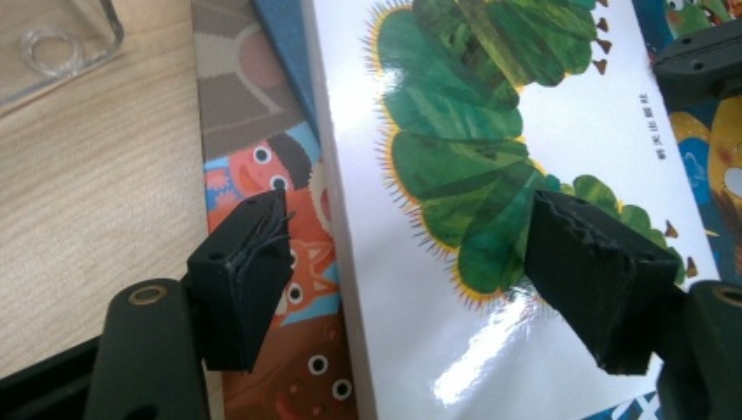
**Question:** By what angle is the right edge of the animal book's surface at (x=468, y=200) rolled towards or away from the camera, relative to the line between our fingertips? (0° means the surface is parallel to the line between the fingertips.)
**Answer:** 16 degrees away.

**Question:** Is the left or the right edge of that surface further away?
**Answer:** Right.

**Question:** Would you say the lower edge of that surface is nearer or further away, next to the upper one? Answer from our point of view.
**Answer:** Nearer.

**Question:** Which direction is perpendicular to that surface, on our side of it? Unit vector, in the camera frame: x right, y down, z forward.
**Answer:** (0.27, -0.19, -0.94)

